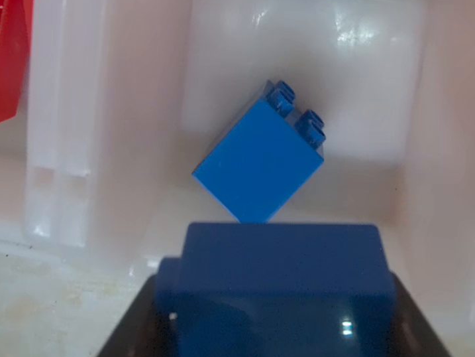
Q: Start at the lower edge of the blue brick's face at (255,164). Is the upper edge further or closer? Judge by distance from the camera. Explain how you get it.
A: Normal (right, down, forward): (-0.15, 0.36, -0.92)
Result: closer
